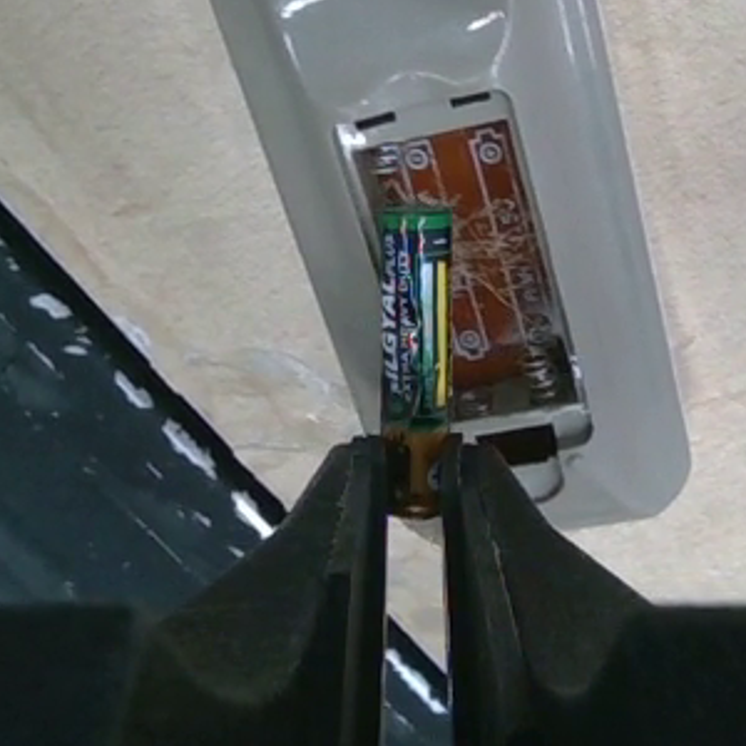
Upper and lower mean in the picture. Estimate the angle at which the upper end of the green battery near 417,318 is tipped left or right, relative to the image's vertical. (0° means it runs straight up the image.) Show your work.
Ends: upper 415,210; lower 418,429
Result: 1 degree left.

